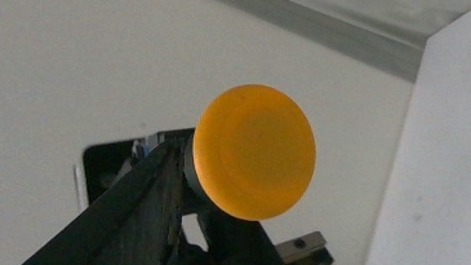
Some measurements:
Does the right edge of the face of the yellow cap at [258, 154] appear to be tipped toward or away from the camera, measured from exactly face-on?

Away from the camera.

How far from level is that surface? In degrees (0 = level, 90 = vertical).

69°.

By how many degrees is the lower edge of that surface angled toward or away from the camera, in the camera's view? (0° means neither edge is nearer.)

6° toward the camera.

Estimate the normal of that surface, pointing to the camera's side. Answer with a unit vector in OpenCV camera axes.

(0.45, -0.12, -0.88)

